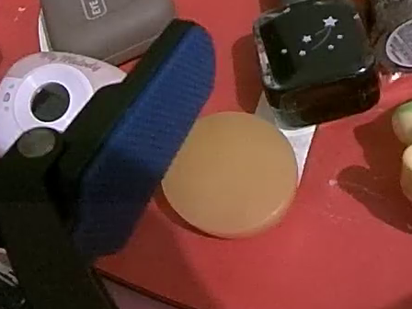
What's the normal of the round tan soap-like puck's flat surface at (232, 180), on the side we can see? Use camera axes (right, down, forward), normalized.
(-0.28, -0.41, -0.87)
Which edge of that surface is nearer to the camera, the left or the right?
the right edge
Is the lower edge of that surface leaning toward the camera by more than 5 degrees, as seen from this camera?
yes
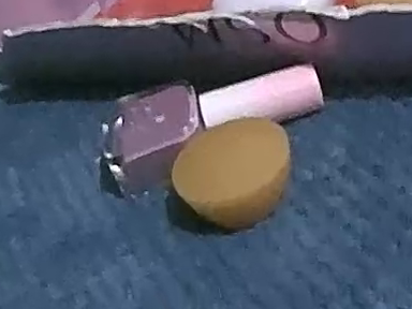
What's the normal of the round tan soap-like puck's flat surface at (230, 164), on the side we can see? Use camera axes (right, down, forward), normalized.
(-0.37, -0.73, -0.58)
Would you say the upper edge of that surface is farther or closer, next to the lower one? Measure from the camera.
farther
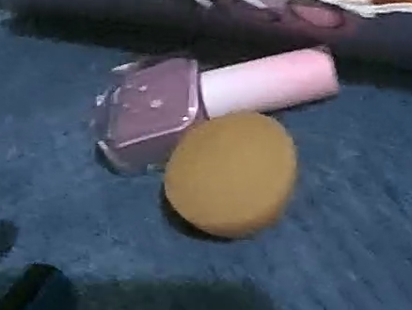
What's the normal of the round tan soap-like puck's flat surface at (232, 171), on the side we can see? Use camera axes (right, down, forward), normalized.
(-0.37, -0.58, -0.72)
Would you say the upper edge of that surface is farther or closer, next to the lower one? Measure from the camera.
farther
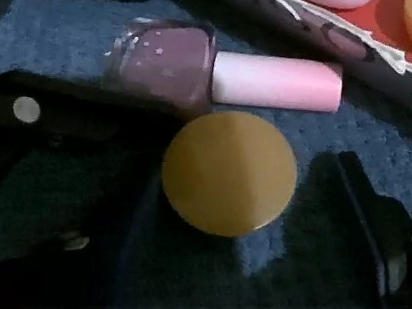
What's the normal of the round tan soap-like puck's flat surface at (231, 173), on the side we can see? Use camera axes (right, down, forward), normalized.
(-0.07, -0.33, -0.94)
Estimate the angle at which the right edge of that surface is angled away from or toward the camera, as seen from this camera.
toward the camera by 1 degree
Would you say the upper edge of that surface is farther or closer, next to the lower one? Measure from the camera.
farther
